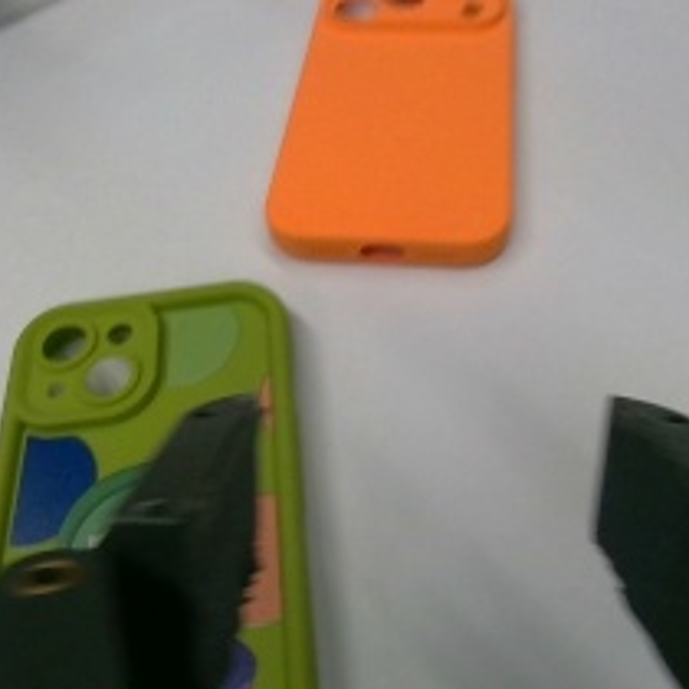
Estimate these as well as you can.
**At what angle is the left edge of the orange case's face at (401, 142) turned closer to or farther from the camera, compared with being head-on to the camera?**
Farther from the camera by 3°

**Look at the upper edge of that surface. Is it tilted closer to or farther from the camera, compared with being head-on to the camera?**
Farther from the camera

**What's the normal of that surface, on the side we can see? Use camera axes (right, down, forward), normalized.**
[-0.10, -0.58, -0.81]

